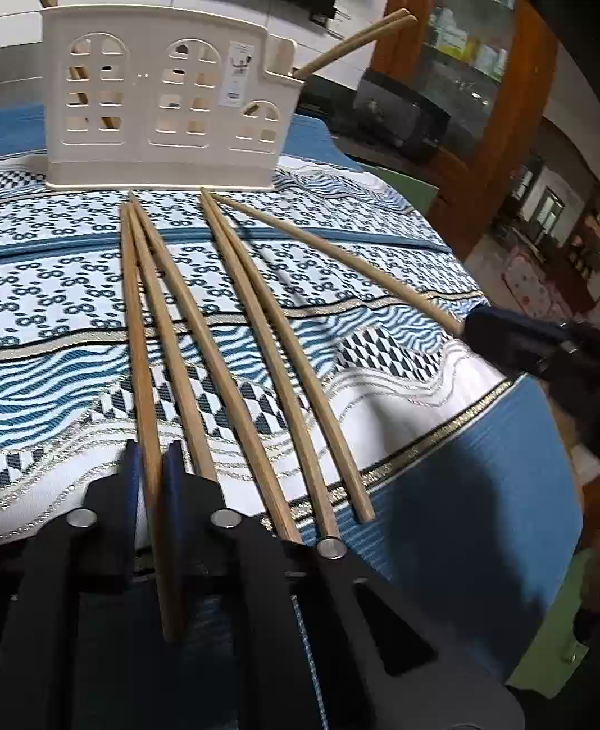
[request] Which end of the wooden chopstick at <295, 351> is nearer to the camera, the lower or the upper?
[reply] Lower.
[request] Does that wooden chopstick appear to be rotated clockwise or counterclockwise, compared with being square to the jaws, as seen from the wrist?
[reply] CCW.
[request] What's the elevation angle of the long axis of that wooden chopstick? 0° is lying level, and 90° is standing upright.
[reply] 1 degree.
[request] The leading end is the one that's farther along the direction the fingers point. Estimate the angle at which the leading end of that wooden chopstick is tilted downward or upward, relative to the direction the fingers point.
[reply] 44 degrees up.
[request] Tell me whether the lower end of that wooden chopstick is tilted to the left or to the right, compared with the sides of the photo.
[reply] Right.
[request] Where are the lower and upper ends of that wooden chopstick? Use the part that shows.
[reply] <365, 523> and <201, 190>
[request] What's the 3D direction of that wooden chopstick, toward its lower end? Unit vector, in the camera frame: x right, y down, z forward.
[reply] (0.42, 0.84, -0.35)
